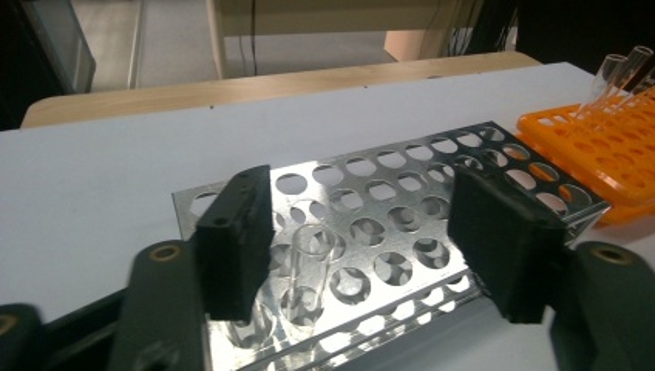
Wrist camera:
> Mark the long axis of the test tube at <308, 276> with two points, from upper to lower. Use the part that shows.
<320, 224> and <295, 332>
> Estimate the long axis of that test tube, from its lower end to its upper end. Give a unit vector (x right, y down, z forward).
x=0.17, y=-0.71, z=0.69
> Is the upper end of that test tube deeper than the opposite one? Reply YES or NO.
YES
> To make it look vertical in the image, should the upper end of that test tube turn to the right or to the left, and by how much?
turn it 13 deg to the left
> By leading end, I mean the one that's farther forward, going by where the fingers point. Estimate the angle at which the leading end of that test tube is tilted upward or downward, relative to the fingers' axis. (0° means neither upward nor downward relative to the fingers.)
28 deg upward
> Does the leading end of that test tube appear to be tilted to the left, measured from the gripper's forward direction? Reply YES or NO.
NO
